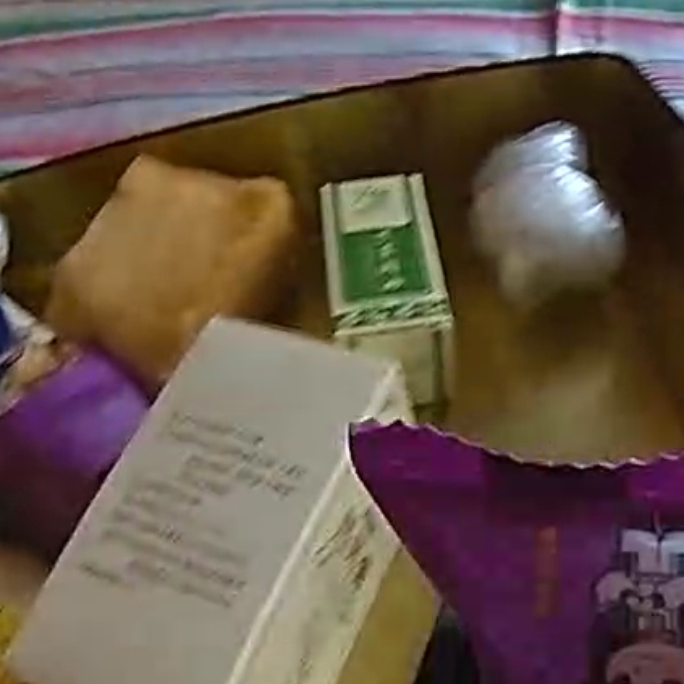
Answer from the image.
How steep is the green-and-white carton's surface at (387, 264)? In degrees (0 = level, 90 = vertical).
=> 2°
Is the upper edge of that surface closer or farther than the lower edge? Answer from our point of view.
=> farther
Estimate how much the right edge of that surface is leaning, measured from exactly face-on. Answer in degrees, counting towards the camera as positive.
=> 7
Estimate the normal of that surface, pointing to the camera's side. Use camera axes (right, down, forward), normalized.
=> (-0.11, -0.72, -0.69)
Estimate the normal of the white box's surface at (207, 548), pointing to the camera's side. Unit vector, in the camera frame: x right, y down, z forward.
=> (-0.17, -0.64, -0.75)
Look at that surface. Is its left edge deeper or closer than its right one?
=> deeper
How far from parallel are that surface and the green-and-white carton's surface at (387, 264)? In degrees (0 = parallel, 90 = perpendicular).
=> 7°
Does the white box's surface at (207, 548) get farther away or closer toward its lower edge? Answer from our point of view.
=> closer
